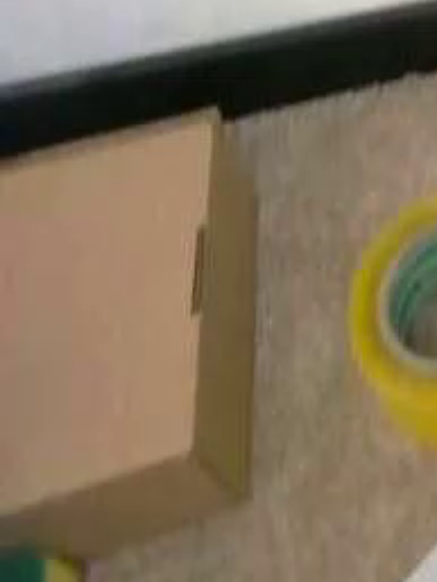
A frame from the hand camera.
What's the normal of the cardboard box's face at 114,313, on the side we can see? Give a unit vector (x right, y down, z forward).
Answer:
x=-0.40, y=-0.54, z=-0.74
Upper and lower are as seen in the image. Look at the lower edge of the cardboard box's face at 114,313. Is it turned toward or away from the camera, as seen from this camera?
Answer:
Toward.
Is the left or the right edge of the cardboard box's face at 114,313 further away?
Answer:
The left edge.
